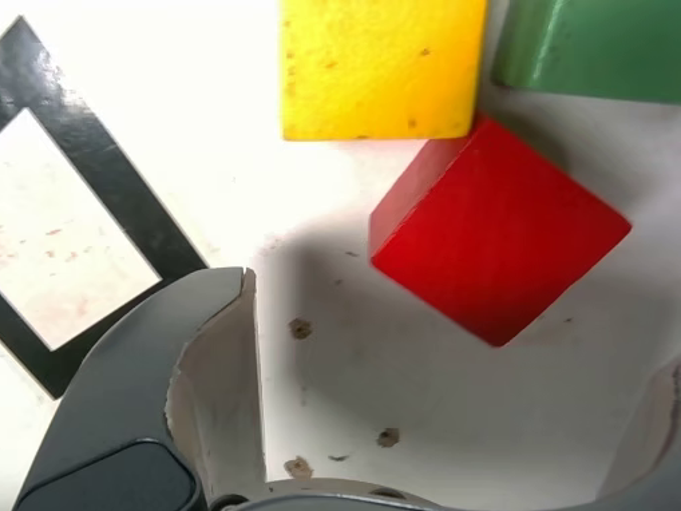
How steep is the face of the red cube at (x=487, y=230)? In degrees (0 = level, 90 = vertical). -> 2 deg
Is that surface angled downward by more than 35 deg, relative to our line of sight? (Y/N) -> N
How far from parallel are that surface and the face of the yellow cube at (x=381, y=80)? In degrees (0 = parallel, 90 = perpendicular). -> 2 deg
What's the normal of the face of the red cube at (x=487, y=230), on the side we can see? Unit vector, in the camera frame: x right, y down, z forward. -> x=-0.03, y=0.33, z=-0.94
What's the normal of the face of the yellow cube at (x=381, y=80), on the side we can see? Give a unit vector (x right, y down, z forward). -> x=-0.02, y=0.35, z=-0.94
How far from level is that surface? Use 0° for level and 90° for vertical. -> 2 deg
